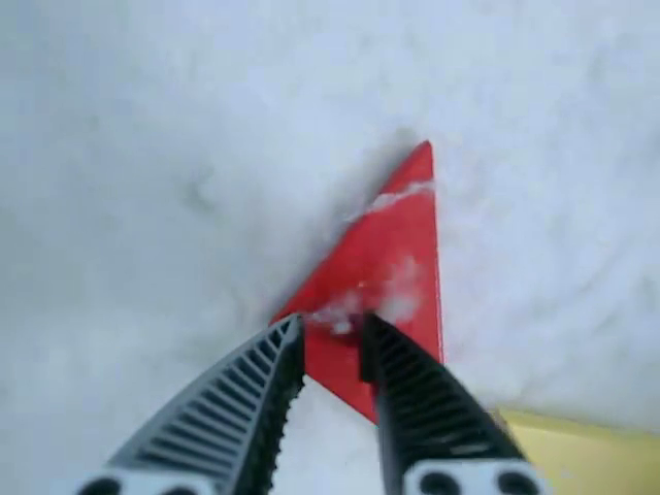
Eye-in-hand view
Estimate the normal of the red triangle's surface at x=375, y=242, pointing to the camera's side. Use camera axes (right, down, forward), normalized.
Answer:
(0.00, 0.12, -0.99)
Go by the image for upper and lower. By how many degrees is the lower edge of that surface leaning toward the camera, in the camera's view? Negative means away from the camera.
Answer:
-6
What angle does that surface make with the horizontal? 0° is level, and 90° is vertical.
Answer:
5°
